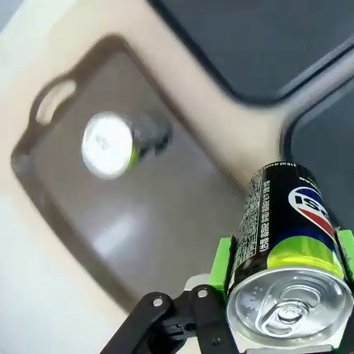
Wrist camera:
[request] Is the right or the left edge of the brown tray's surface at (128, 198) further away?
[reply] left
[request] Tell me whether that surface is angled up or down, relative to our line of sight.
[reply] down
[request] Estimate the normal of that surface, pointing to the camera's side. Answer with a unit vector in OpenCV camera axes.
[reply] (-0.30, 0.27, -0.91)
